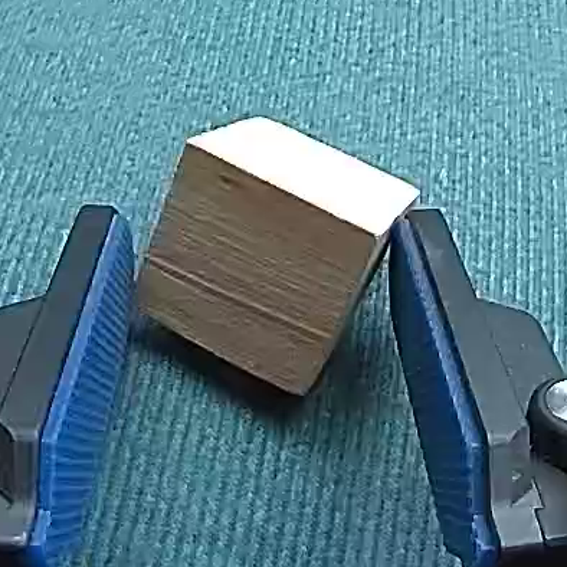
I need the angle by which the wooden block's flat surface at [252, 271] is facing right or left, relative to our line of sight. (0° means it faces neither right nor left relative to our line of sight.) 25° left
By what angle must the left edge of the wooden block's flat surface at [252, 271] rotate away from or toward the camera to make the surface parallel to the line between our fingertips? turn it 24° toward the camera
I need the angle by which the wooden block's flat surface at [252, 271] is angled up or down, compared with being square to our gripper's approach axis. 9° up
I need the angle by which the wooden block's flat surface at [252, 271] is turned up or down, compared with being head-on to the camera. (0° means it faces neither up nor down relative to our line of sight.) 23° down
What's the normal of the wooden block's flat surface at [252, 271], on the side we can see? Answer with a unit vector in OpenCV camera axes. x=-0.36, y=0.38, z=-0.85
